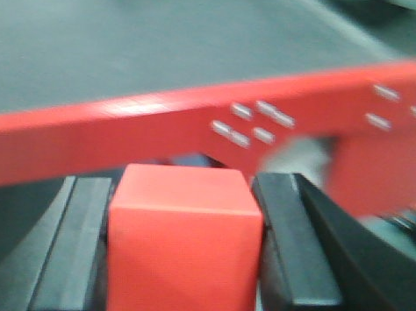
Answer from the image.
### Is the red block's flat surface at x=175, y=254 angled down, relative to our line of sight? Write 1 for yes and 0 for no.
1

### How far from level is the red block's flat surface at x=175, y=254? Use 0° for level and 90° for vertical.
67°

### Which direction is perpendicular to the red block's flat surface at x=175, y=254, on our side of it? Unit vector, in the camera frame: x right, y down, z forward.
x=0.03, y=0.33, z=-0.94

